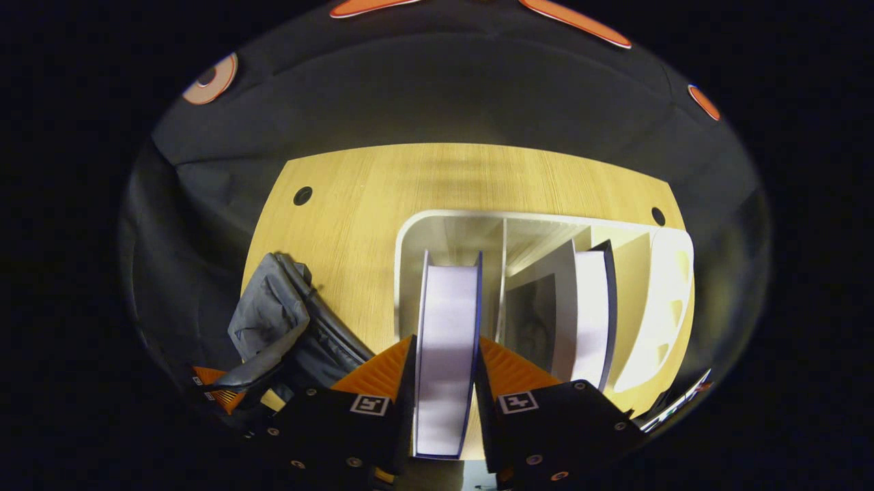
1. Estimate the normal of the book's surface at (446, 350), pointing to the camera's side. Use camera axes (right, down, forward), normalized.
x=-0.04, y=-0.44, z=-0.90
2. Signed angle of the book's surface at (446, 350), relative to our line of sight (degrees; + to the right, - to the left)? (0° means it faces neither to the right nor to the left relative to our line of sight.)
0
